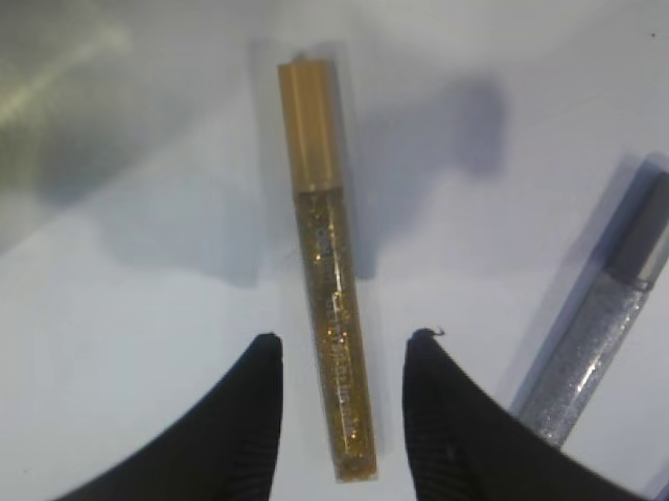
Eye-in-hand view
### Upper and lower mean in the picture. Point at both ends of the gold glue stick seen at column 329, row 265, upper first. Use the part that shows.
column 300, row 61 and column 359, row 481

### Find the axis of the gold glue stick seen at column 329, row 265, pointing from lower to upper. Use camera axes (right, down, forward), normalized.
[-0.13, -0.94, -0.30]

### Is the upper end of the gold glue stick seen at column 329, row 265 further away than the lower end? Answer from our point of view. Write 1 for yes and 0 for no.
0

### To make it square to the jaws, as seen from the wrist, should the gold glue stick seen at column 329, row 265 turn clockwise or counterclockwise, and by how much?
turn it CW by 8°

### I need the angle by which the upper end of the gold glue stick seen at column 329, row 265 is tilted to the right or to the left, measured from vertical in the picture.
left by 8°

